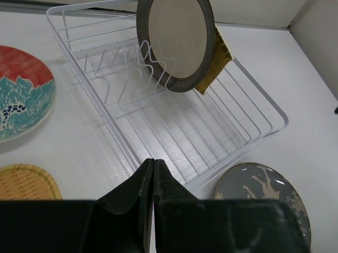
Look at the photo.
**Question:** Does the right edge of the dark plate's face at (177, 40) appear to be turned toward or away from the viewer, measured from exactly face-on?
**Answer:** Toward

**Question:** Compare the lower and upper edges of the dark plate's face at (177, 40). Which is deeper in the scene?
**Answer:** Lower

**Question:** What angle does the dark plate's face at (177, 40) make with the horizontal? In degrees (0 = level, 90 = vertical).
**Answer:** 89 degrees

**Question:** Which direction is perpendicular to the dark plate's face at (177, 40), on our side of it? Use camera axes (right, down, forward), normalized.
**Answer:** [-0.76, 0.39, -0.52]

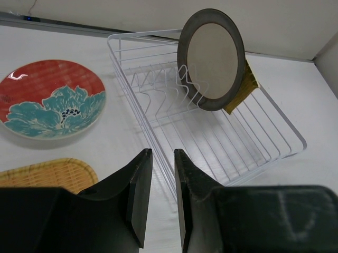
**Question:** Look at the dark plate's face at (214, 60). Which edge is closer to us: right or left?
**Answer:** Right

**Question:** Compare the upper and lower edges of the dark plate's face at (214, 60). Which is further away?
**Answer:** Lower

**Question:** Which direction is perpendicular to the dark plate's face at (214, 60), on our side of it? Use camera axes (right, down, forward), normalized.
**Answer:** [-0.84, 0.30, -0.44]

